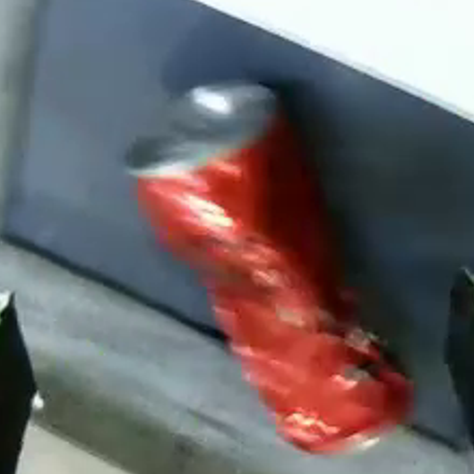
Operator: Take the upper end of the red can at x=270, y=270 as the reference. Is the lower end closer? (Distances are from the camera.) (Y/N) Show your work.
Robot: Ends: lower x=350, y=448; upper x=190, y=91
Axis, upper to lower (right, down, forward): (0.36, 0.79, 0.50)
Result: N
